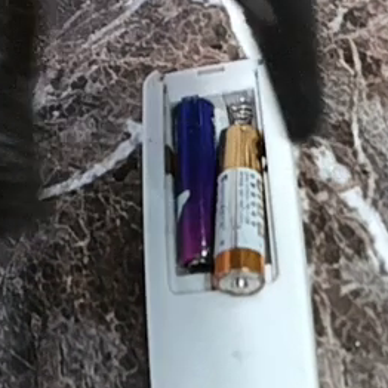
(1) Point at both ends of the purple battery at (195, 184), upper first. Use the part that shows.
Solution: (193, 96) and (198, 271)
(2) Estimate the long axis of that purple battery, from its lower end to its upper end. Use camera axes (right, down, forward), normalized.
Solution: x=-0.03, y=-0.91, z=0.42
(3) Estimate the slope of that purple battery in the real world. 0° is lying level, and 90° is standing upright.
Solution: 1°
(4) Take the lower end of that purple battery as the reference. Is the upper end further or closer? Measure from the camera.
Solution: further
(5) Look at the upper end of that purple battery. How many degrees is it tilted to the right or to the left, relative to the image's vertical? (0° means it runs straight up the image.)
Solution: 2° to the left
